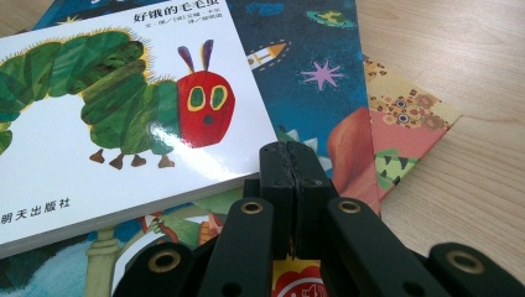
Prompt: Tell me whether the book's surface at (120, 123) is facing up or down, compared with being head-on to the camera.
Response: Up.

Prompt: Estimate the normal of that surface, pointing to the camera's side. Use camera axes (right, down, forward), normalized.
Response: (-0.03, -0.47, -0.88)

